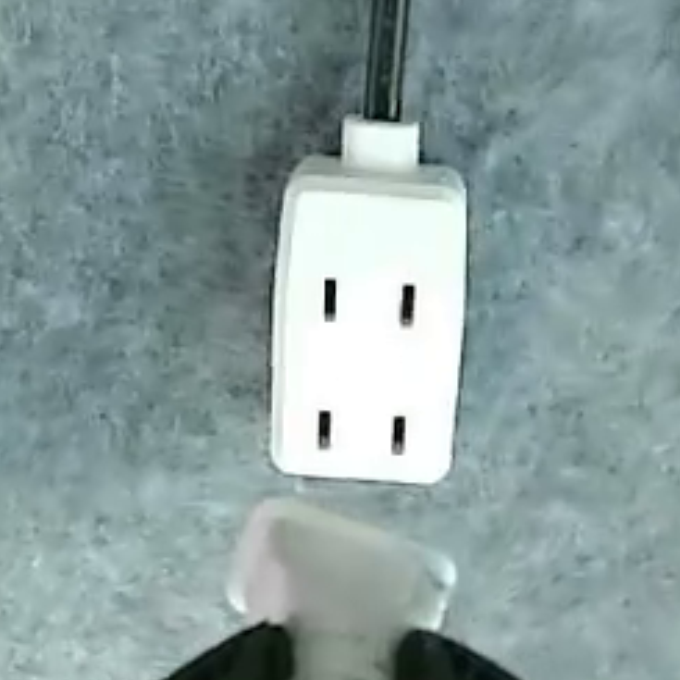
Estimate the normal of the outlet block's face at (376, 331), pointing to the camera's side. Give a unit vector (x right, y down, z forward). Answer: (0.02, 0.24, -0.97)
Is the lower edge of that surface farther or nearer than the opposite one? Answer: Farther.
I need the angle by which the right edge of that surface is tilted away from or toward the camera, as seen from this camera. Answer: 3 degrees away.
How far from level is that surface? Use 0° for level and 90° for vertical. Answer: 8 degrees.
